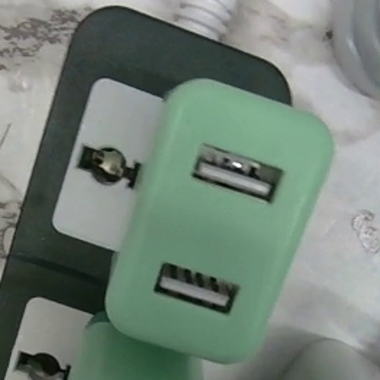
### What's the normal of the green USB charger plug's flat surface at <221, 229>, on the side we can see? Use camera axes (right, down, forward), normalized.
(0.05, 0.11, -0.99)

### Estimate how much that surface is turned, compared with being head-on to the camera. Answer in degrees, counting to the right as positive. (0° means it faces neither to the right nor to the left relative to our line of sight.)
6

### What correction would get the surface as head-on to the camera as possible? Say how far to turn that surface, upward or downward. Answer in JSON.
{"turn": "up", "degrees": 10}

